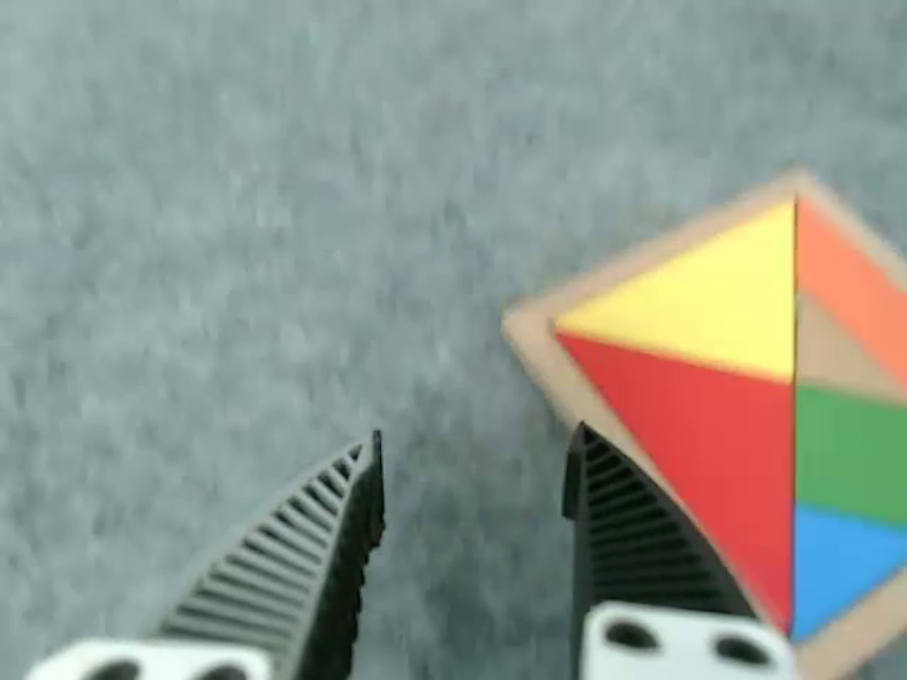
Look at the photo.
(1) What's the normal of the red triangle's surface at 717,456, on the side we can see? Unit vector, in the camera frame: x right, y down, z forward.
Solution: (0.02, -0.38, -0.92)
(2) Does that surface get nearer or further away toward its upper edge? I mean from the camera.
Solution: further away
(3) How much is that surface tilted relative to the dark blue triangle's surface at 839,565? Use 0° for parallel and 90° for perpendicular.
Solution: 1 degree
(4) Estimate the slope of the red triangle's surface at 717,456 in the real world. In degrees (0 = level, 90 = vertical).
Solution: 2 degrees
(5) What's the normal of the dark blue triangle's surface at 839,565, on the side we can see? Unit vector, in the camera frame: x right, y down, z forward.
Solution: (0.05, -0.38, -0.92)
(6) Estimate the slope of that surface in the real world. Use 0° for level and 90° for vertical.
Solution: 1 degree
